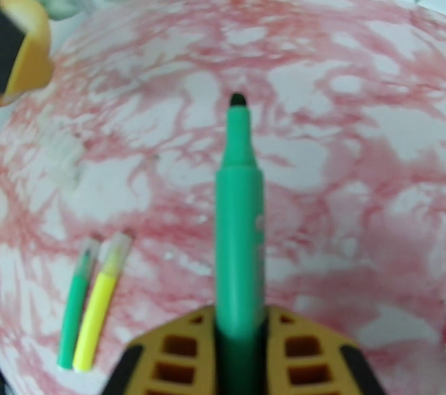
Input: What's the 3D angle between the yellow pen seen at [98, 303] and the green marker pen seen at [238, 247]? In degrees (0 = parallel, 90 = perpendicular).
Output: 21°
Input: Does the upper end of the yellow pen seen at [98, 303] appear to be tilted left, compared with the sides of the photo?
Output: nope
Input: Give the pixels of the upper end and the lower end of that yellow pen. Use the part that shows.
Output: [124, 234] and [79, 372]
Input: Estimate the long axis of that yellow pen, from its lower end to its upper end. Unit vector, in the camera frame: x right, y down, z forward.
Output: (0.35, -0.89, 0.30)
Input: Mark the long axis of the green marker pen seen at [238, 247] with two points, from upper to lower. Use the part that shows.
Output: [241, 93] and [237, 394]
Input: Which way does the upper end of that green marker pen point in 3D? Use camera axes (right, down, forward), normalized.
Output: (0.02, -0.99, 0.17)
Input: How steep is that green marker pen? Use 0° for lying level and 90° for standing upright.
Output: 12°
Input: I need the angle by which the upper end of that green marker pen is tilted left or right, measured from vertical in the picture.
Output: 1° right
